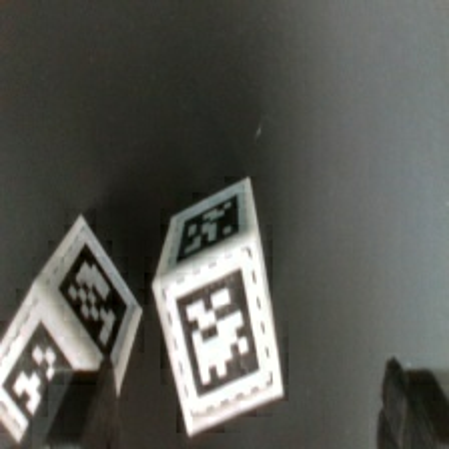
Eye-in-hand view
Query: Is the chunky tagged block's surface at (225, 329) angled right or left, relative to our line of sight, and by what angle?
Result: Left by 1 degree.
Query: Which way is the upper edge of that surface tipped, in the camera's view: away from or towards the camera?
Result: Towards.
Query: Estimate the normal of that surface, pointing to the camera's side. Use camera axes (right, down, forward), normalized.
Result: [-0.01, 0.33, -0.94]
